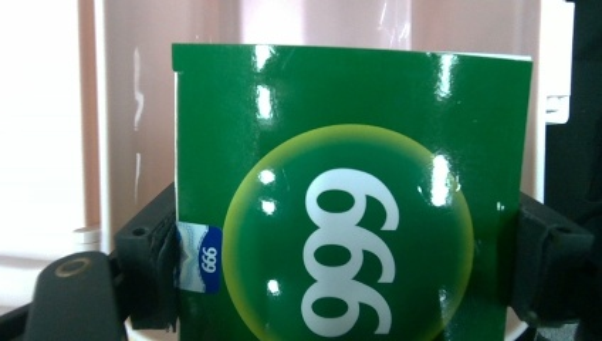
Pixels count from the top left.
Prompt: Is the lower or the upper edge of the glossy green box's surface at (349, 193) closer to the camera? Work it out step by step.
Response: Normal (right, down, forward): x=-0.02, y=0.12, z=-0.99
Result: Upper.

